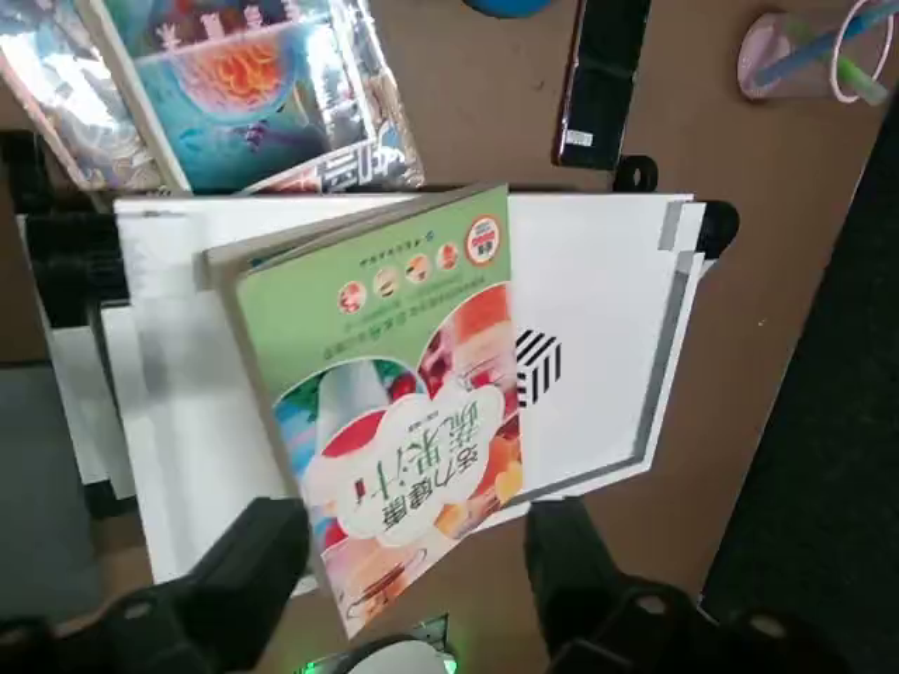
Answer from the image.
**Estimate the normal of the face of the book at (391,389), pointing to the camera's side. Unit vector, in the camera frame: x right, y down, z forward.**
[0.68, 0.28, -0.68]

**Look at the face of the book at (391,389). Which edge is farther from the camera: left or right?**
right

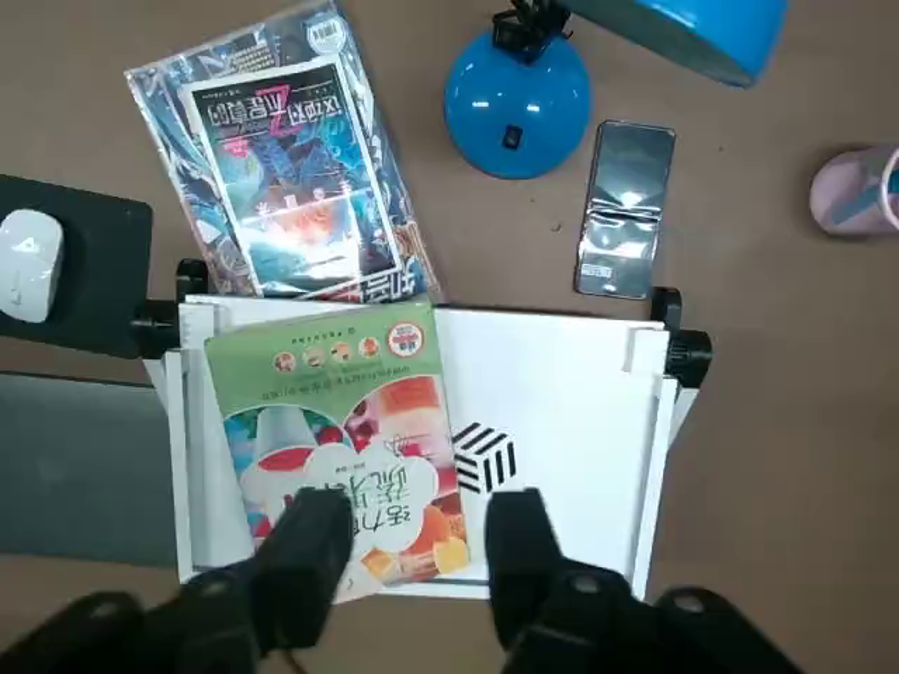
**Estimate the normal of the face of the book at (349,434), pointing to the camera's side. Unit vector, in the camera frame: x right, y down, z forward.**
[0.23, 0.17, -0.96]

